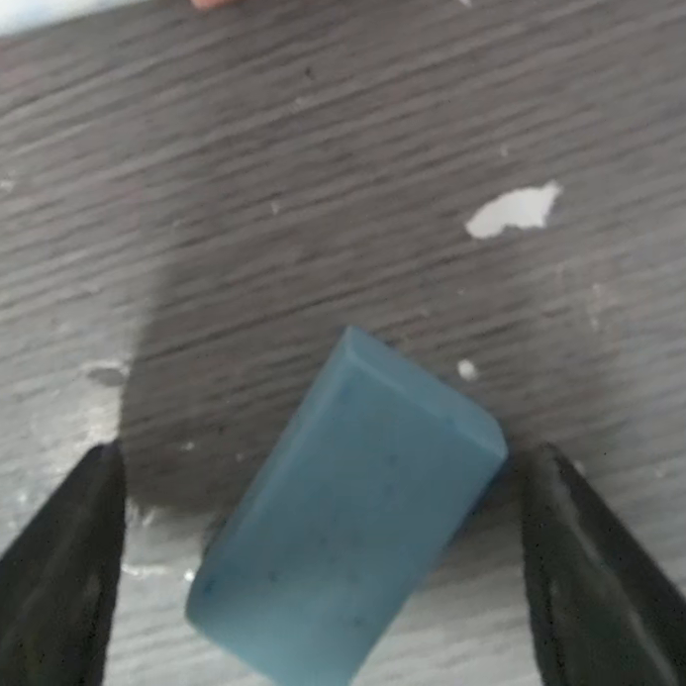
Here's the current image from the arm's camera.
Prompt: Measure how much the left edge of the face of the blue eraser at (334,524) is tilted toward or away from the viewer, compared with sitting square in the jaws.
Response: Away by 2°.

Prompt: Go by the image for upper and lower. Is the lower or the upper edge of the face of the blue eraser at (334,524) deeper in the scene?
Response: Lower.

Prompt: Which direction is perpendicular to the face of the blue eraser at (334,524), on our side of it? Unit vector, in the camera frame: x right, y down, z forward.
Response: [-0.04, 0.43, -0.90]

